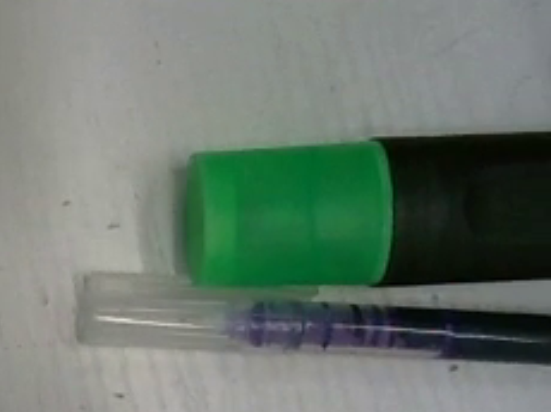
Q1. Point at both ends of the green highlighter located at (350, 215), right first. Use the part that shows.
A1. (550, 201) and (183, 226)

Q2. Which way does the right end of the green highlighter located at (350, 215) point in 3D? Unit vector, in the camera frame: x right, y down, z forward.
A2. (0.96, -0.04, 0.27)

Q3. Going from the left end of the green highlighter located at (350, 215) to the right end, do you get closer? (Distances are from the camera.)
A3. no

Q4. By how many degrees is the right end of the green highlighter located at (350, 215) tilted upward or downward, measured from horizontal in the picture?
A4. 4° up

